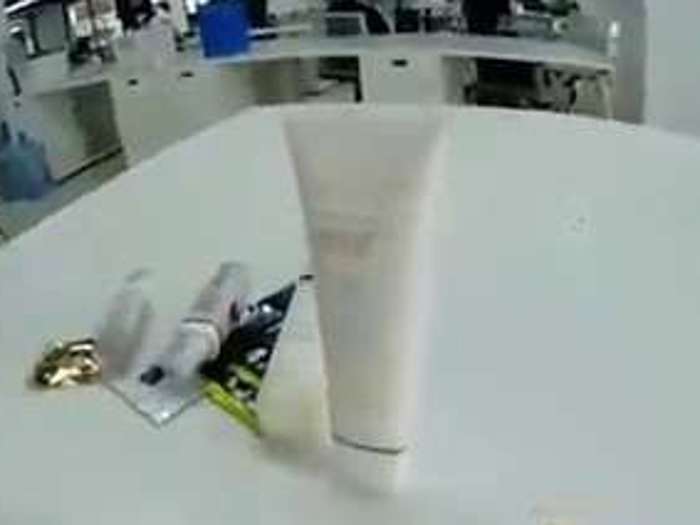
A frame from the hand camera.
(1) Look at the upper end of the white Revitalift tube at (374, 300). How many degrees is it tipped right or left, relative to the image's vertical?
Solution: 0 deg
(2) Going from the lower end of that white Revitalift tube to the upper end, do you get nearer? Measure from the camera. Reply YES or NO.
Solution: YES
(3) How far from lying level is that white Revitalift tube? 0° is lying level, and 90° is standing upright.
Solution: 86 deg
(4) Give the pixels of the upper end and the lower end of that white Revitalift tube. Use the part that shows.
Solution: (367, 112) and (370, 489)
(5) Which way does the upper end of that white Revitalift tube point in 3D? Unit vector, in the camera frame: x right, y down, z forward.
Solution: x=-0.03, y=-0.91, z=-0.41
